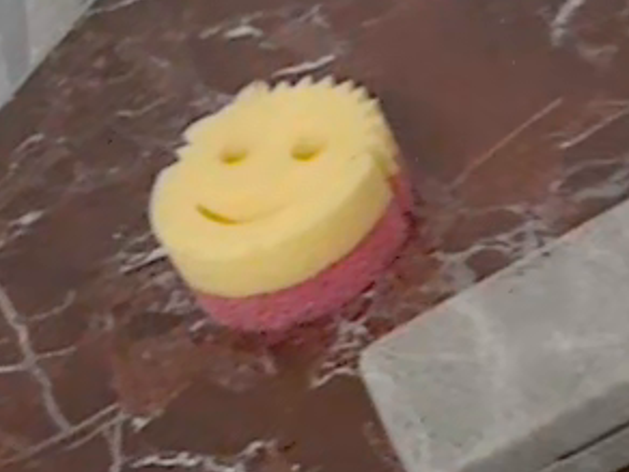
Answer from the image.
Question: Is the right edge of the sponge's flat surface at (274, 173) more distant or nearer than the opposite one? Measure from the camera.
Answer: Nearer

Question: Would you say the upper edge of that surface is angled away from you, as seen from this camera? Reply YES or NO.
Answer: YES

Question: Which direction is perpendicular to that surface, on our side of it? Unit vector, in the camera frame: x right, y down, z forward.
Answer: x=-0.38, y=-0.69, z=-0.62

